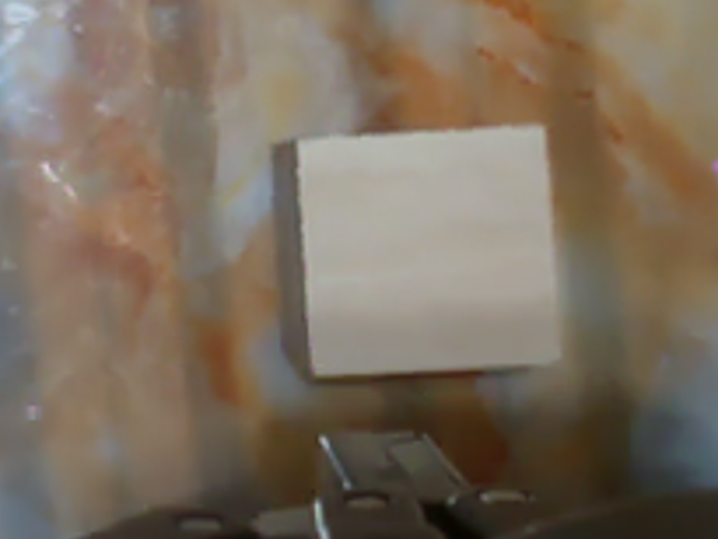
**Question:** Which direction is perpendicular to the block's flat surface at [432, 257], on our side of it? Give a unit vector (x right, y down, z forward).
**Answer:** [0.20, 0.07, -0.98]

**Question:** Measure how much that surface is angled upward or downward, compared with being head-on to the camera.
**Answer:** 3° downward.

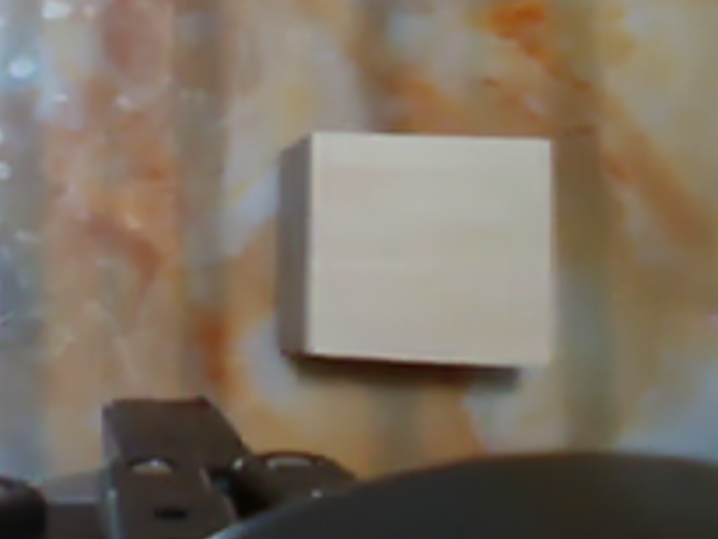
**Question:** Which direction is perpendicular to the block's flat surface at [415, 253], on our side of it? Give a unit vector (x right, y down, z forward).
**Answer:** [0.21, 0.00, -0.98]

